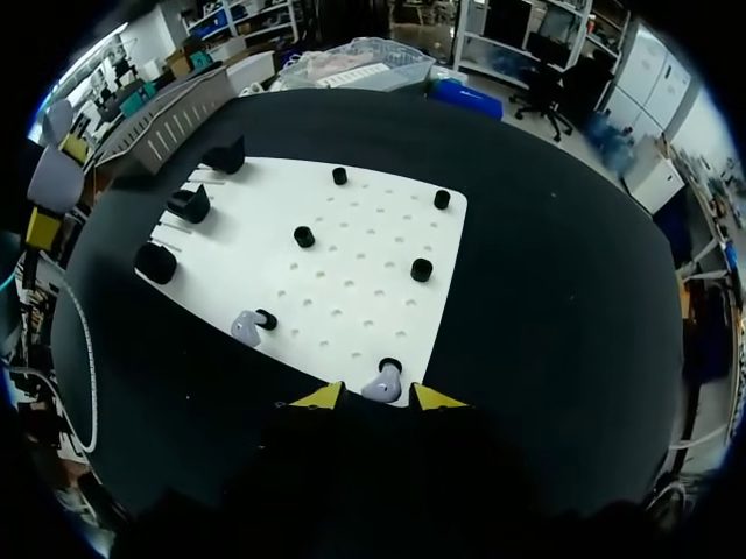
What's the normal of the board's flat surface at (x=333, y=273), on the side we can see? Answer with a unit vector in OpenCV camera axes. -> (-0.05, -0.37, -0.93)
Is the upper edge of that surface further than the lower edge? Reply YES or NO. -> YES
